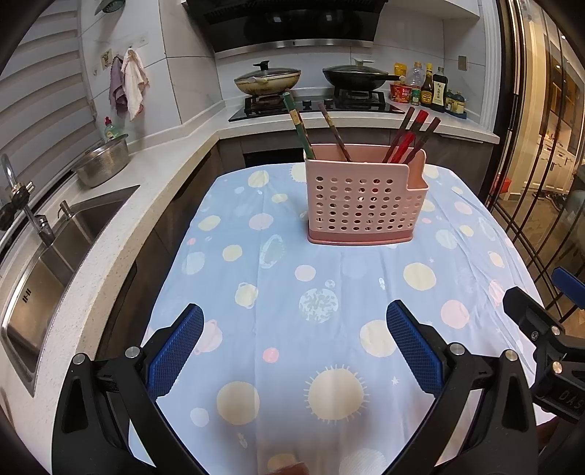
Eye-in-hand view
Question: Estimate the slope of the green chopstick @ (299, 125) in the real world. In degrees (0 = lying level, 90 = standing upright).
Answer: 66 degrees

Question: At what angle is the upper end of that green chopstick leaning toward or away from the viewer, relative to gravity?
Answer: 19 degrees toward

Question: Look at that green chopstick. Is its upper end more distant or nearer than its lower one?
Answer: nearer

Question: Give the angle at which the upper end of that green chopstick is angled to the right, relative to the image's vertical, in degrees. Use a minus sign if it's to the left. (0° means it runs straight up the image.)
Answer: -22

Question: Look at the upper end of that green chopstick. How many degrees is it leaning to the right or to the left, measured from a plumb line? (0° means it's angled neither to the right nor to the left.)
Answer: 15 degrees left

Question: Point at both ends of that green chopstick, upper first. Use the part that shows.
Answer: (284, 92) and (312, 159)

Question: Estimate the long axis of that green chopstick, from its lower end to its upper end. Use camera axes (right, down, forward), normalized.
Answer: [-0.32, -0.42, -0.85]

